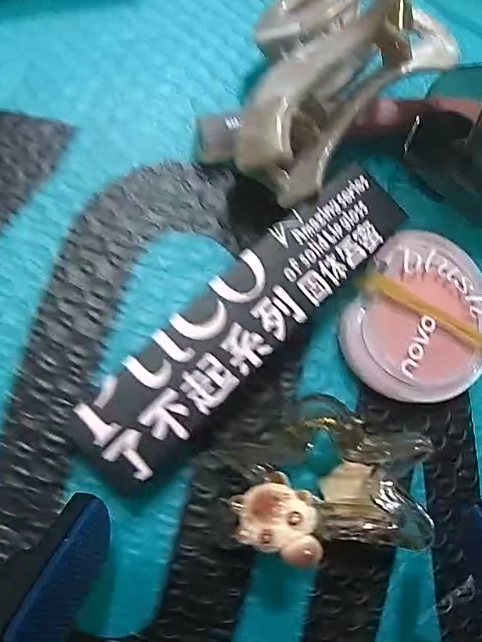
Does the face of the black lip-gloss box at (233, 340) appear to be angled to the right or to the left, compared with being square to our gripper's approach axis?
right
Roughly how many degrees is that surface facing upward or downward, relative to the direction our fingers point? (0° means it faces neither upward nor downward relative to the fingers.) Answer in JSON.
{"direction": "up", "degrees": 24}
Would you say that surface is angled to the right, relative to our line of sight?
yes
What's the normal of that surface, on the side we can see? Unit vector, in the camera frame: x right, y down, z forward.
[0.16, -0.23, -0.96]
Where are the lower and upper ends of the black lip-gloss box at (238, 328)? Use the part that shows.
(98, 473) and (382, 188)
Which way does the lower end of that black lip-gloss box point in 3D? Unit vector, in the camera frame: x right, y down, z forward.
[-0.68, 0.68, -0.27]
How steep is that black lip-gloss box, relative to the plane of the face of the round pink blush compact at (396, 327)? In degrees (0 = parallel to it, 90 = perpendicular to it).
4°
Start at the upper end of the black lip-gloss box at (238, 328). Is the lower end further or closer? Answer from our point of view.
closer
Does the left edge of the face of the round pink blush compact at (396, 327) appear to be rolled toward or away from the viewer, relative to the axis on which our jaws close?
toward
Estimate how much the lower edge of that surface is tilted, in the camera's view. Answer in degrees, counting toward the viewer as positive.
10
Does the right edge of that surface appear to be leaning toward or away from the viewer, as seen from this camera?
away
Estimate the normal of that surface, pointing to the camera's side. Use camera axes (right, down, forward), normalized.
[0.11, -0.18, -0.98]
